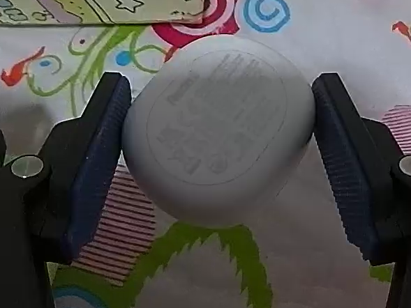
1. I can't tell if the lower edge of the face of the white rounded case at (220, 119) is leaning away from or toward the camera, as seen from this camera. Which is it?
toward the camera
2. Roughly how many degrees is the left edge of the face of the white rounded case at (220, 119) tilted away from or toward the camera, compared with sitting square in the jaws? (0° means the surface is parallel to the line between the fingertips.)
away from the camera by 3 degrees
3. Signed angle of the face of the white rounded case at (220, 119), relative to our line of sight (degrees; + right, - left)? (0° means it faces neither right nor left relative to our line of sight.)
-2
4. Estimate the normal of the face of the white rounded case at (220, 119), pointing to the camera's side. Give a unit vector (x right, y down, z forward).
(-0.07, -0.27, -0.96)
